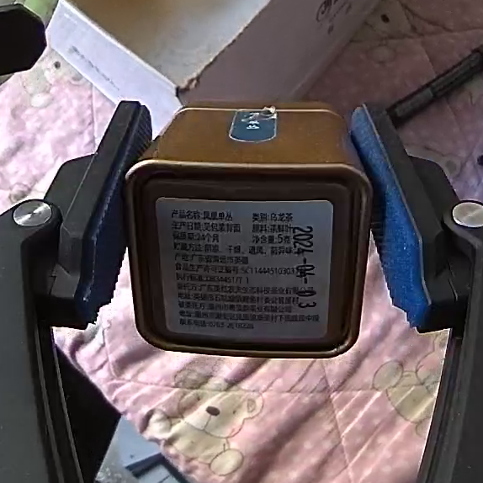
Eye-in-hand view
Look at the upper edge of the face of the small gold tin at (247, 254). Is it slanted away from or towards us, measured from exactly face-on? Towards
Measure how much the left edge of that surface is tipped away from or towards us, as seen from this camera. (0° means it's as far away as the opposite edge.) 3° away
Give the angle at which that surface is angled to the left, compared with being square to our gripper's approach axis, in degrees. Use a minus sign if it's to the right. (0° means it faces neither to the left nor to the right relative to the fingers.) 3
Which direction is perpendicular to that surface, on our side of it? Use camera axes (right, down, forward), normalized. (-0.05, 0.38, -0.92)
